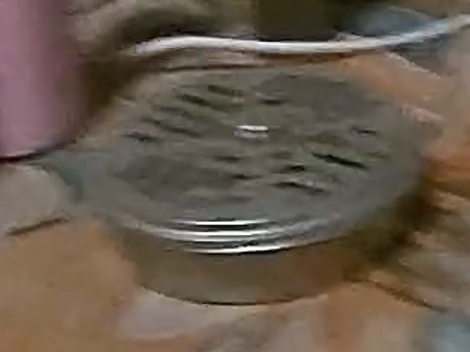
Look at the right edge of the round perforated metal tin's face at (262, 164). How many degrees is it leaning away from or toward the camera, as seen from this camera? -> 7 deg toward
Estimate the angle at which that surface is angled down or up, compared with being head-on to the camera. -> 58 deg up
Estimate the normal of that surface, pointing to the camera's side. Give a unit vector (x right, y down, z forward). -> [-0.09, -0.84, -0.54]
